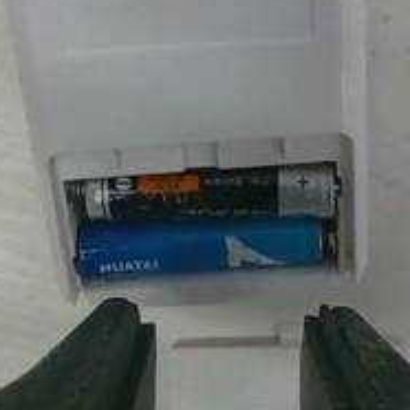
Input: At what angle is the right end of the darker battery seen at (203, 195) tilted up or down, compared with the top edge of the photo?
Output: up by 3 degrees
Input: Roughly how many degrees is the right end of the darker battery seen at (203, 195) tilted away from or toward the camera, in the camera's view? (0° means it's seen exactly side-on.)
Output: toward the camera by 6 degrees
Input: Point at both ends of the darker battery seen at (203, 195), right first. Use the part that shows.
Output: (338, 188) and (67, 203)
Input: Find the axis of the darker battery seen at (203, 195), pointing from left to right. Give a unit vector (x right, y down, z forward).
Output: x=0.99, y=-0.05, z=-0.11
